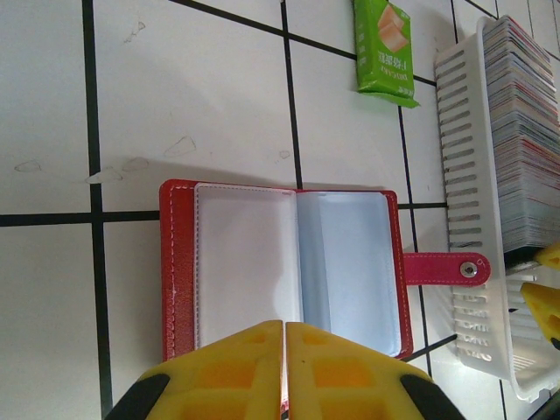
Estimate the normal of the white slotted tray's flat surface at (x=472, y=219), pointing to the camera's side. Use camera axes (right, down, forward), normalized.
[-0.94, -0.03, -0.34]
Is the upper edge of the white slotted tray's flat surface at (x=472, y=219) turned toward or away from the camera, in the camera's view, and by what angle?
2° away from the camera
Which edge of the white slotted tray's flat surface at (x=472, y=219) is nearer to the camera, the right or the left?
the right edge
